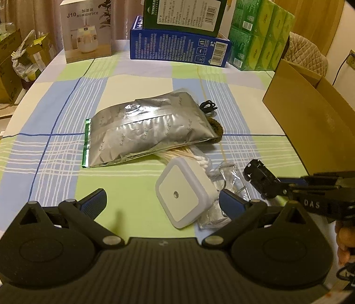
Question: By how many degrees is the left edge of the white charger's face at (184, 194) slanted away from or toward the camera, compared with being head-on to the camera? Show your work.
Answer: Normal (right, down, forward): [-0.66, 0.06, -0.75]
Result: away from the camera by 40°

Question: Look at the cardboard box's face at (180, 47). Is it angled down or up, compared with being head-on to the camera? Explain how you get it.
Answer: Normal (right, down, forward): [0.12, 0.81, -0.58]
Result: down

